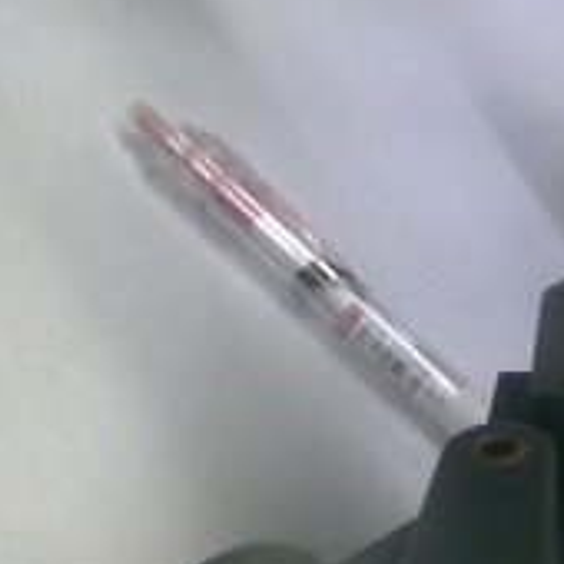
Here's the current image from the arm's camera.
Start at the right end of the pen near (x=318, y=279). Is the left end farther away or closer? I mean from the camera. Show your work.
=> Ends: left (x=139, y=103); right (x=472, y=430)
Axis, right to left (right, down, forward): [-0.65, -0.69, 0.32]
Result: Farther away.
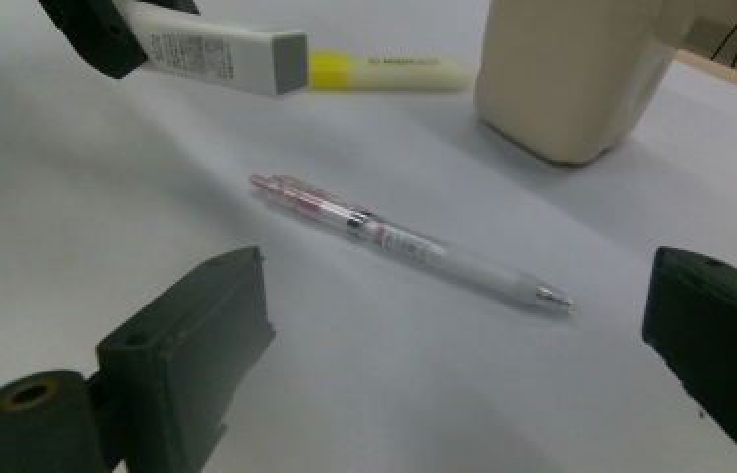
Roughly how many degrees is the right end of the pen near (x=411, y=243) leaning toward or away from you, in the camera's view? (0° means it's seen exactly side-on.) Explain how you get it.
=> Ends: right (x=570, y=308); left (x=251, y=177)
Axis, left to right (right, down, forward): [0.88, 0.37, -0.31]
Result: 15 deg toward me.
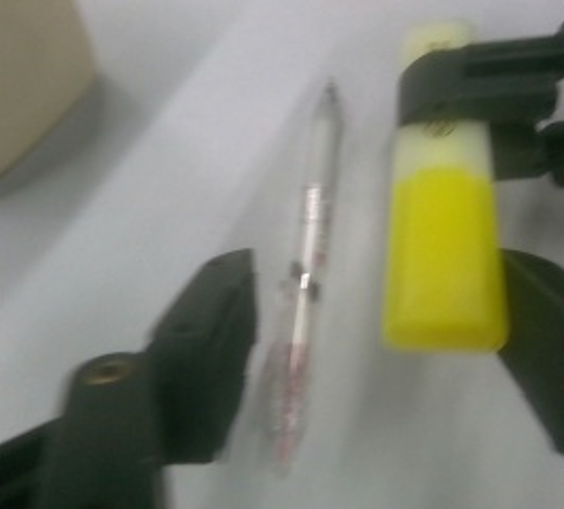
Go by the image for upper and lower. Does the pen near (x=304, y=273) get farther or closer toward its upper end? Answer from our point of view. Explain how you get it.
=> Ends: upper (x=334, y=84); lower (x=274, y=470)
Axis, lower to upper (right, down, forward): [0.16, -0.92, 0.36]
Result: Farther.
